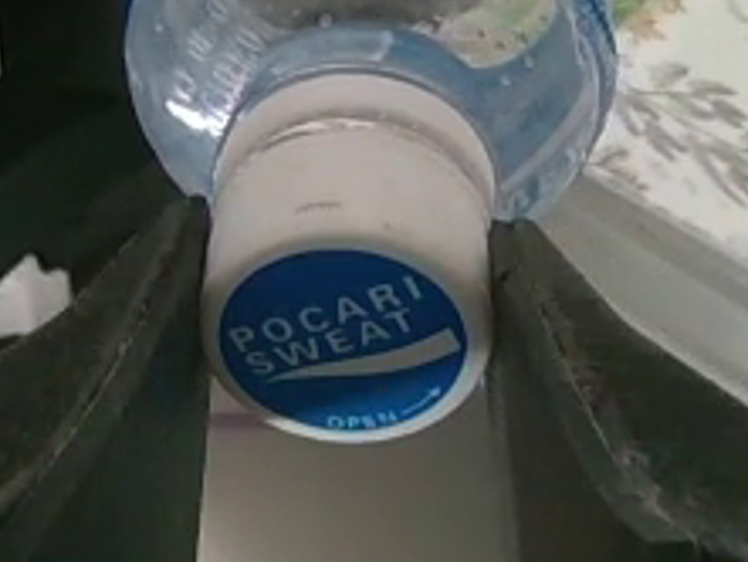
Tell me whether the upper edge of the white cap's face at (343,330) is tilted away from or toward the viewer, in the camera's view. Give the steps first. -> Normal (right, down, forward): (-0.03, 0.60, -0.80)
Result: Toward the viewer.
